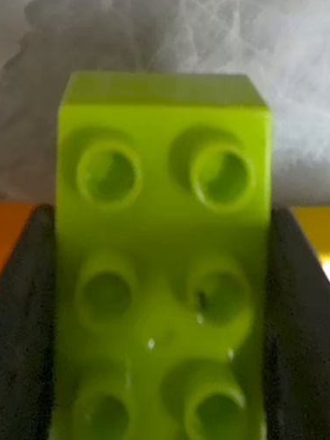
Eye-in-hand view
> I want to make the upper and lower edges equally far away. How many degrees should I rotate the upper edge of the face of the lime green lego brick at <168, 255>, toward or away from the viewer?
turn it 24 degrees away from the viewer
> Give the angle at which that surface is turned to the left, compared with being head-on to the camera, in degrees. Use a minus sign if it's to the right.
-2
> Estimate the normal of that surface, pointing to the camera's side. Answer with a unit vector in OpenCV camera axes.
(0.03, 0.36, -0.93)
